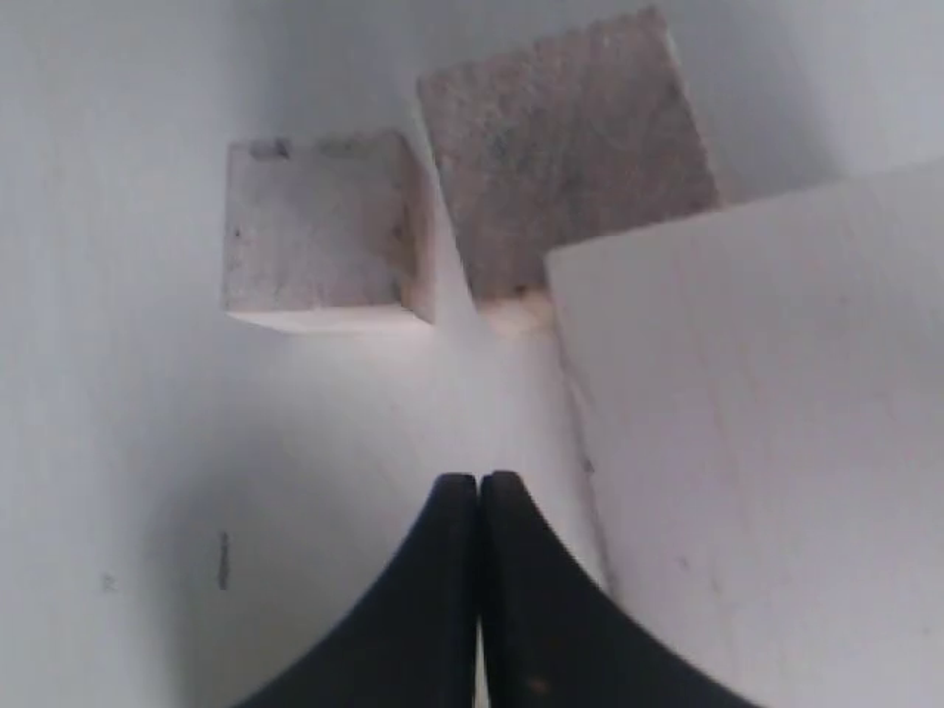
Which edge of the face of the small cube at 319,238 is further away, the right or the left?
The left edge.
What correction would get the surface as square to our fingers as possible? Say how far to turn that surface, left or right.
Turn it right by 11 deg.
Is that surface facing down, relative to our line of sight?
No.
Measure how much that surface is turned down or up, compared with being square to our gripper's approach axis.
Up by 32 deg.
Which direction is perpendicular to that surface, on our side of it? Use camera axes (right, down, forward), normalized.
[-0.14, -0.16, -0.98]
